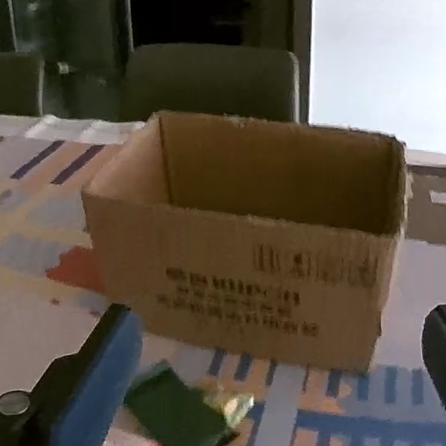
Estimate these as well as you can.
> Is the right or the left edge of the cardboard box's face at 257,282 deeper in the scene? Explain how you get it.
Normal (right, down, forward): (-0.33, 0.60, -0.73)
Result: left
